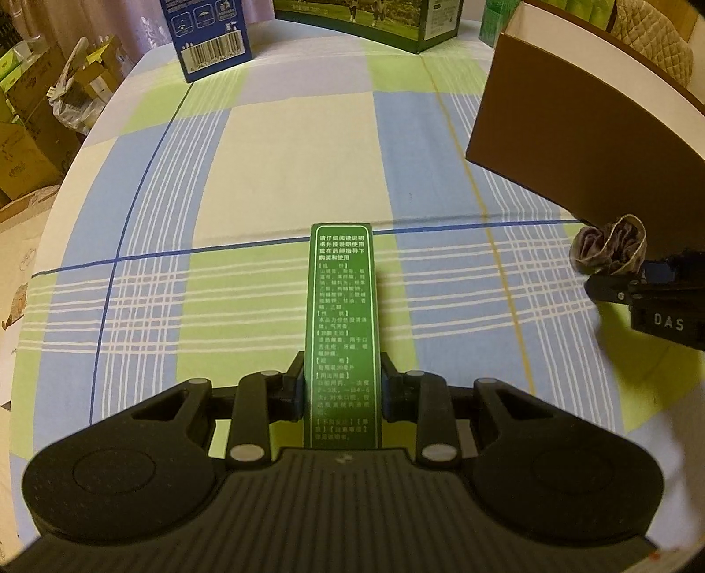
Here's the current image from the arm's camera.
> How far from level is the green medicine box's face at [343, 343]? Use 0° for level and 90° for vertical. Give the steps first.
Normal (right, down, forward): [0.05, -0.41, -0.91]
Up: [0.00, -0.41, -0.91]
Result: 3°
